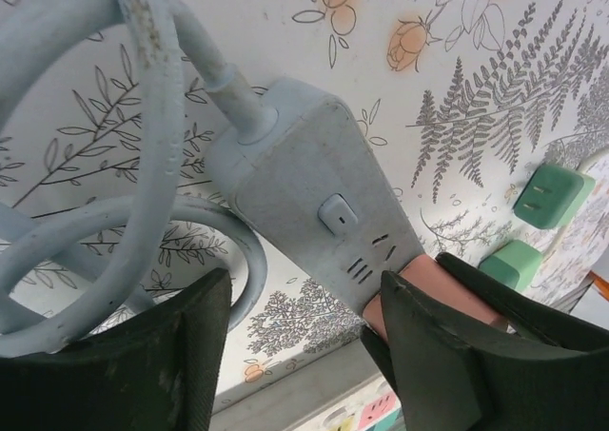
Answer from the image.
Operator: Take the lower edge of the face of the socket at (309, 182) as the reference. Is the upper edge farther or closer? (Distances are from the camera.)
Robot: Closer.
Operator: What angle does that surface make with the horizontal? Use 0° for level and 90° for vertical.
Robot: 2°.
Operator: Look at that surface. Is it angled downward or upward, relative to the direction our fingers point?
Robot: Up.
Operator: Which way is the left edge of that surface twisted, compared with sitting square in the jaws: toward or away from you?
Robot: Toward.
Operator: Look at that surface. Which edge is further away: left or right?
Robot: Right.
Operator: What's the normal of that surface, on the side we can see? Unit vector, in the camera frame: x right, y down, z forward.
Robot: (0.51, 0.52, -0.69)
